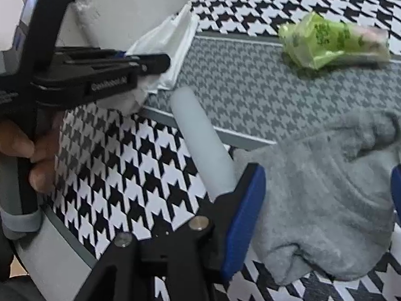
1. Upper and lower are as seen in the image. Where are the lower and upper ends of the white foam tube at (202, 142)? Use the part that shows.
(228, 193) and (178, 89)
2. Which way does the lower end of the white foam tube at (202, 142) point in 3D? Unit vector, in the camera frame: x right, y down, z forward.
(0.32, 0.67, -0.67)
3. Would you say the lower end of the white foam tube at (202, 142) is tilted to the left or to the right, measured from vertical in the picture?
Right
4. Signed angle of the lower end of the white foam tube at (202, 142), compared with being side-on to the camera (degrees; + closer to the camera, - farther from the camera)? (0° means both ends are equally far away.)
45
